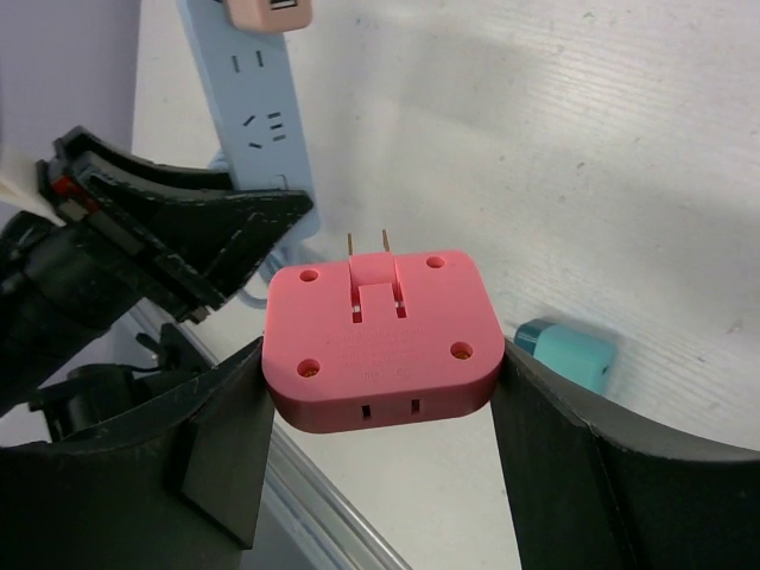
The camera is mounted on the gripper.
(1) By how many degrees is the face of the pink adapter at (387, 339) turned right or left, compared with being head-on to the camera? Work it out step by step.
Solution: Normal (right, down, forward): x=-0.02, y=-0.71, z=-0.70
Result: 0°
